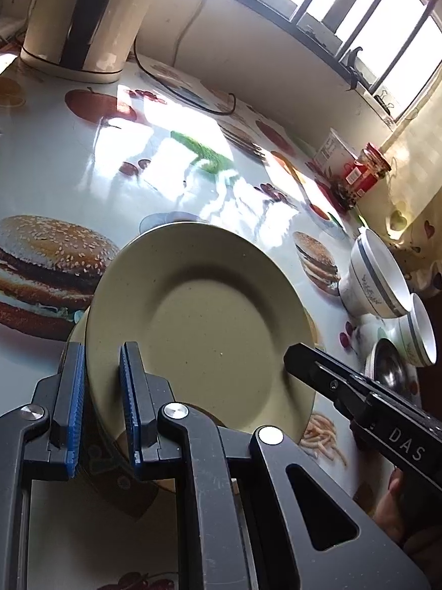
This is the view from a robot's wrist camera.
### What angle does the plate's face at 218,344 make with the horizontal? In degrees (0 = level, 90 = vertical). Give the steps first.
Normal (right, down, forward): [0.59, -0.35, -0.73]
Up: [0.60, -0.44, -0.67]
Result: 7°

